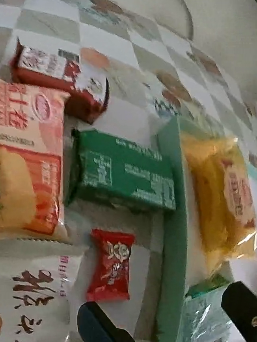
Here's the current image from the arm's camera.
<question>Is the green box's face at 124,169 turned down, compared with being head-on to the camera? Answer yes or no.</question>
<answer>No</answer>
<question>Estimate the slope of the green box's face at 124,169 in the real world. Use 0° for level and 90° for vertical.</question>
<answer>3°</answer>
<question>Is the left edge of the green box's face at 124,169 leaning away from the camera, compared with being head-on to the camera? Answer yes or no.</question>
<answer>No</answer>
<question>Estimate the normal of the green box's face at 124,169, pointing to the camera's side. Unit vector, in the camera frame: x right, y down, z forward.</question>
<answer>[0.52, -0.45, -0.73]</answer>
